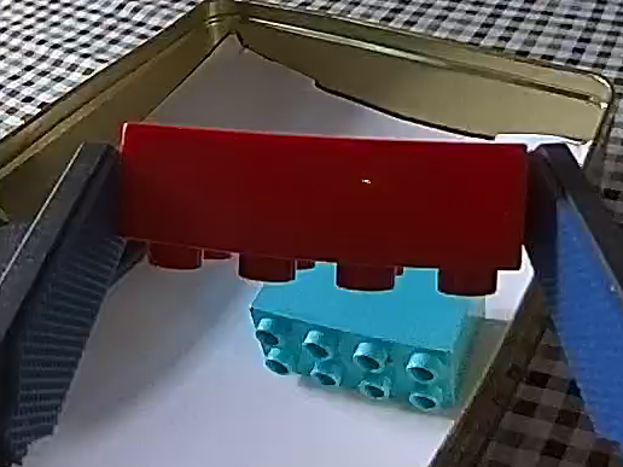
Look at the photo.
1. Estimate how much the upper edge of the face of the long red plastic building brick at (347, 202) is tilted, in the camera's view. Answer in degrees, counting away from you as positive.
-1
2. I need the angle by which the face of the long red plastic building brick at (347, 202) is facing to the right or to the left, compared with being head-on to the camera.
6° left
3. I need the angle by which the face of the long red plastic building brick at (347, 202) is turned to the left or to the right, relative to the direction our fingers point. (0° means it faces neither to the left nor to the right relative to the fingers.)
10° left
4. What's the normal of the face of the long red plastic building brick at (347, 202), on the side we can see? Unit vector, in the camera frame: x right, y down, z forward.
(-0.15, 0.06, -0.99)
